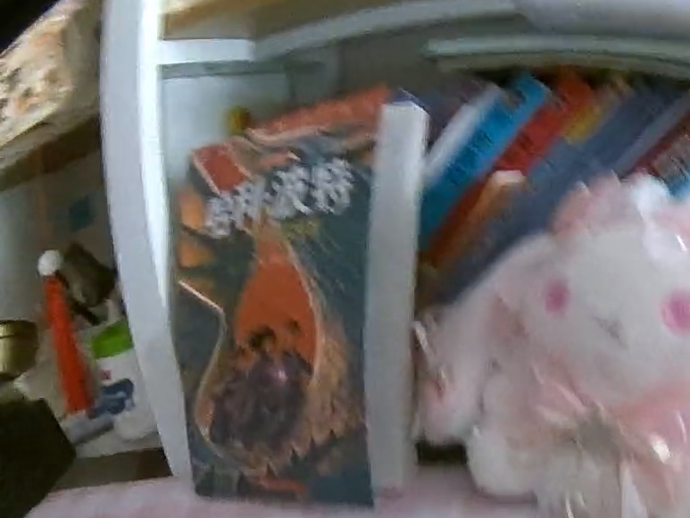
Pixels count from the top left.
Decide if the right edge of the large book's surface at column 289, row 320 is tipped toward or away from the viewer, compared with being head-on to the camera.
toward
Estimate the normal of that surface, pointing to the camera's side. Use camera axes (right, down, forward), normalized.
x=-0.62, y=-0.03, z=-0.78
